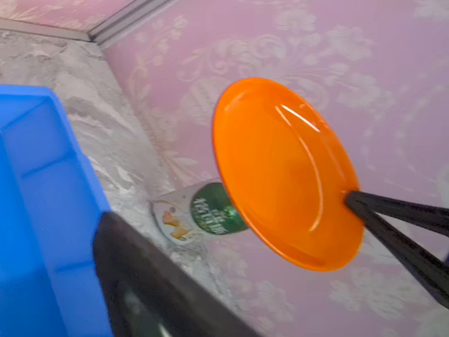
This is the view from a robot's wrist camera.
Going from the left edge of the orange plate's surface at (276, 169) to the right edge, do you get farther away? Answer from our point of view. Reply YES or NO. YES
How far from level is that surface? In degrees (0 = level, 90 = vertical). 24 deg.
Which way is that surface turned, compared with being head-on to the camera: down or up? Up.
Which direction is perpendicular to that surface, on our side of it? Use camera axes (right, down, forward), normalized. (0.80, -0.13, -0.59)
